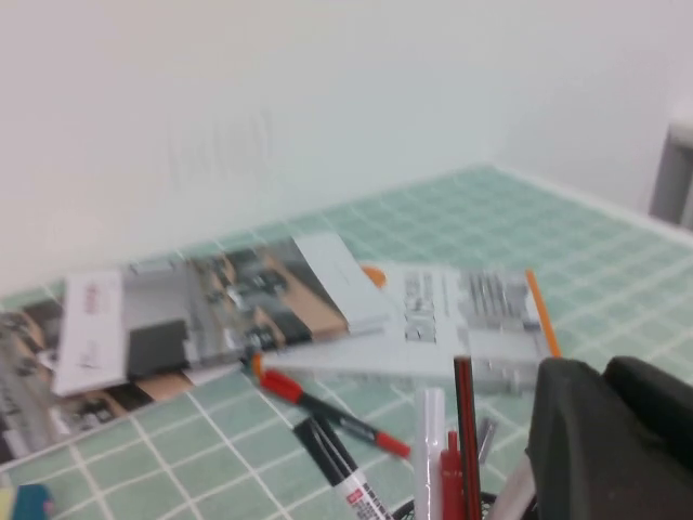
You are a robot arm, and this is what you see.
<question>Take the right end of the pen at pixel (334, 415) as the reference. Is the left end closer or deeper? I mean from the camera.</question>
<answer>Deeper.</answer>
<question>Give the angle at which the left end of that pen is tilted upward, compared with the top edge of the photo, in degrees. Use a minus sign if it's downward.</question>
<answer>29</answer>
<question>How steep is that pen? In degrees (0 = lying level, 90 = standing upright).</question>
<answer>1 degree.</answer>
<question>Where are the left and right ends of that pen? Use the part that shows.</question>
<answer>(262, 376) and (408, 455)</answer>
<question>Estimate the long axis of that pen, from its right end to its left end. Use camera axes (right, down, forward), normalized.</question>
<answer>(-0.81, -0.32, 0.49)</answer>
